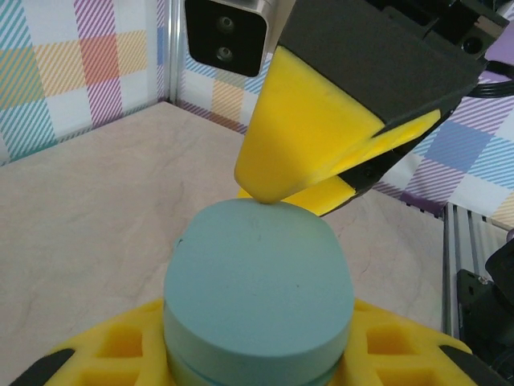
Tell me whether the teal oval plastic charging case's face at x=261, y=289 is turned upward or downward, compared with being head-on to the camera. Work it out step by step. Normal (right, down, forward): (0.13, -0.85, -0.52)
Result: Upward.
